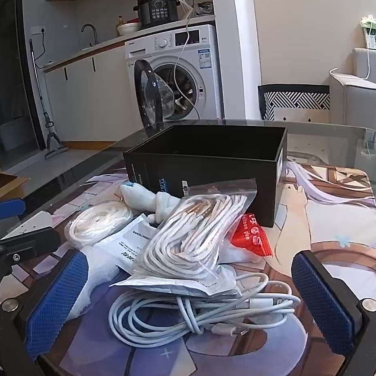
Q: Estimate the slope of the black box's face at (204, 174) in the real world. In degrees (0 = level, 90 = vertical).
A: 90 deg
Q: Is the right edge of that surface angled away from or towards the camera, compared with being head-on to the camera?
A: towards
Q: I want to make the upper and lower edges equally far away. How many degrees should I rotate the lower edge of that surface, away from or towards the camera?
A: turn it 27 deg towards the camera
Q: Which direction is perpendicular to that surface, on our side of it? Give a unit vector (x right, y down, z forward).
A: x=-0.43, y=0.47, z=-0.77
